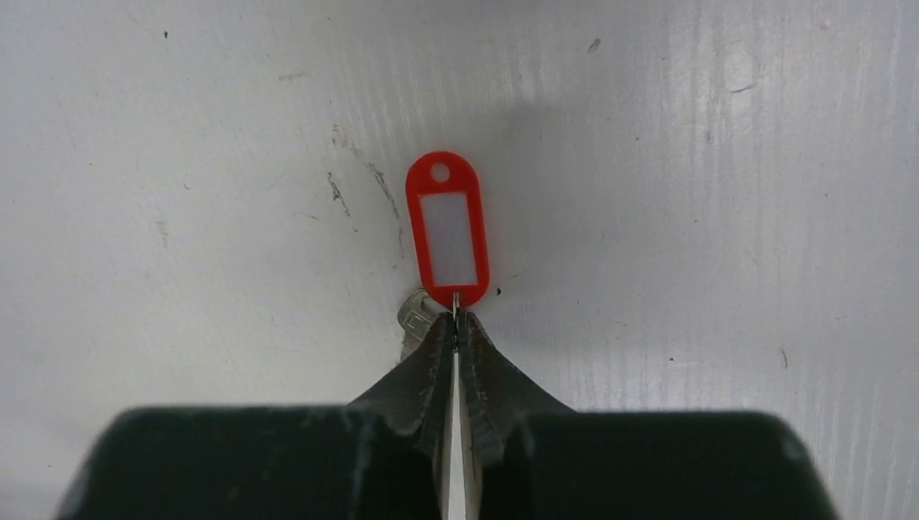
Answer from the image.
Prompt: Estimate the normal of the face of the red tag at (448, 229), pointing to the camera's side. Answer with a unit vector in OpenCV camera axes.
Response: [-0.26, 0.38, -0.89]

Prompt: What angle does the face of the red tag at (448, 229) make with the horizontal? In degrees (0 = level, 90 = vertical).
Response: 1°

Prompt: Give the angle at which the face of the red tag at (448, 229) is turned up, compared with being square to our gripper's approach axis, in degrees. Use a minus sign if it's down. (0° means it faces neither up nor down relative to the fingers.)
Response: 27

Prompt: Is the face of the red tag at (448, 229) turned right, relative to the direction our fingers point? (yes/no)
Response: no

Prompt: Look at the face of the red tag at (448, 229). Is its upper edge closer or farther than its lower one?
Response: closer

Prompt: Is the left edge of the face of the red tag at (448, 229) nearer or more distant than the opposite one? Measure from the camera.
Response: more distant

